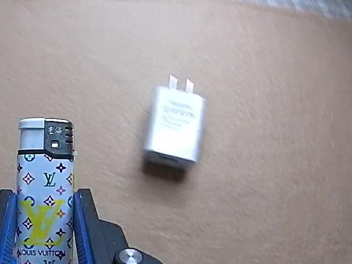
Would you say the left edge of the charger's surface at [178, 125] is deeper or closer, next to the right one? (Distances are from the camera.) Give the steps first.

Normal (right, down, forward): (0.21, -0.36, -0.91)
Result: closer

